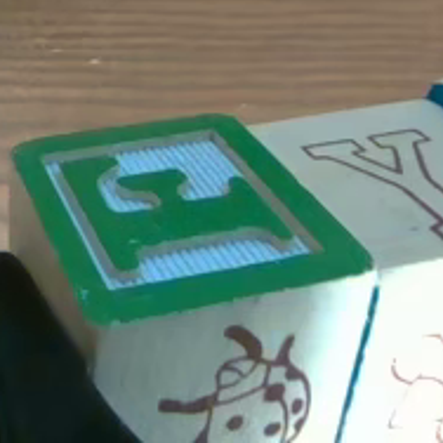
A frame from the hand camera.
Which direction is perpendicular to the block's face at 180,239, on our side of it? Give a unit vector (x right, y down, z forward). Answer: (0.21, -0.73, -0.66)
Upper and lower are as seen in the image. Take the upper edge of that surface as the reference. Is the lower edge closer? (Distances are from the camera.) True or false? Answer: True.
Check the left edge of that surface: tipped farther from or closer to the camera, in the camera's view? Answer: Closer.
